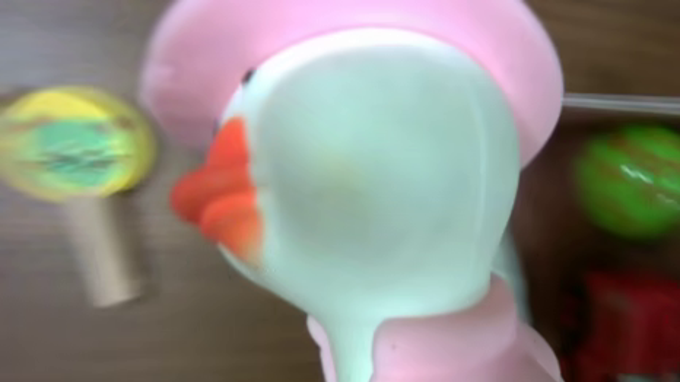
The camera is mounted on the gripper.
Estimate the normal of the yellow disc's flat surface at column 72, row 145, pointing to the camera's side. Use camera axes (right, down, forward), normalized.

x=0.26, y=0.08, z=-0.96

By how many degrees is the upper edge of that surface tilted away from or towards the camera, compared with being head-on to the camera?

towards by 1°

